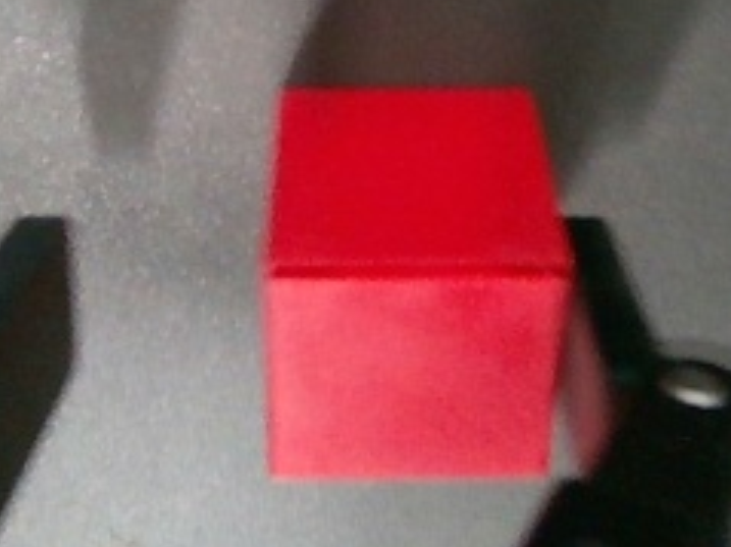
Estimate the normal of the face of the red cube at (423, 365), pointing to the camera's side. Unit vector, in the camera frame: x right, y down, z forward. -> x=0.04, y=0.66, z=-0.75
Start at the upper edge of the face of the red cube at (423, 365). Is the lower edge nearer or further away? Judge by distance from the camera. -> further away
